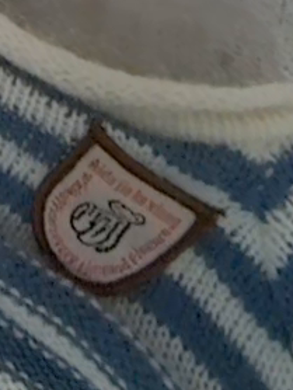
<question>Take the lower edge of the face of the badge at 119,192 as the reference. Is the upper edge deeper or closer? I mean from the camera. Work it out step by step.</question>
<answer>Normal (right, down, forward): x=-0.06, y=0.71, z=-0.70
Result: Closer.</answer>
